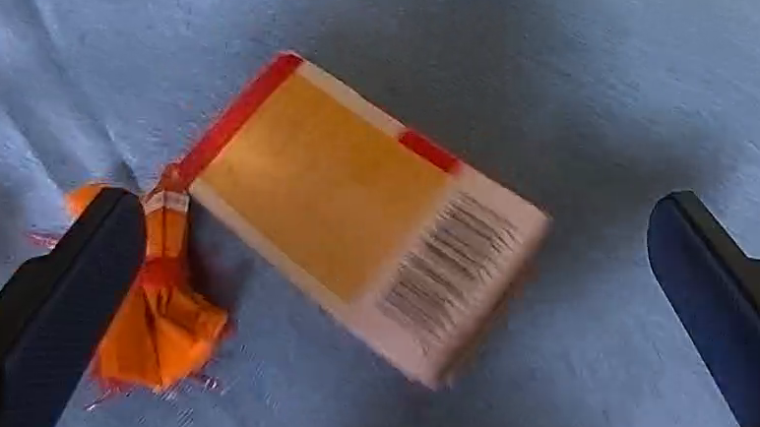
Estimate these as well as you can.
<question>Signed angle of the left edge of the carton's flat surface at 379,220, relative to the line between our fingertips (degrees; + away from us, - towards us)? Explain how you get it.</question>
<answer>Normal (right, down, forward): [-0.12, -0.26, -0.96]
Line between the fingertips: [1.00, 0.01, -0.02]
Result: 6</answer>
